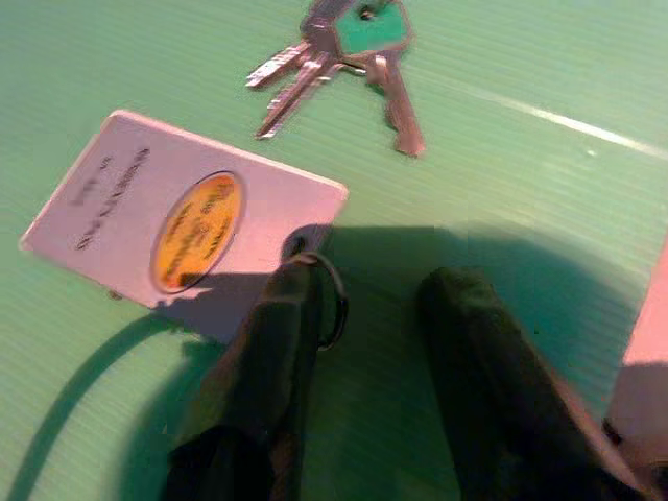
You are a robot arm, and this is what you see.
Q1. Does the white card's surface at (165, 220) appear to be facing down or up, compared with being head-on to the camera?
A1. Up.

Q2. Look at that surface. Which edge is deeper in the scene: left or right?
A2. Left.

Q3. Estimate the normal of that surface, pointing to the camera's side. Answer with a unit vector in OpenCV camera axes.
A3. [-0.19, -0.28, -0.94]

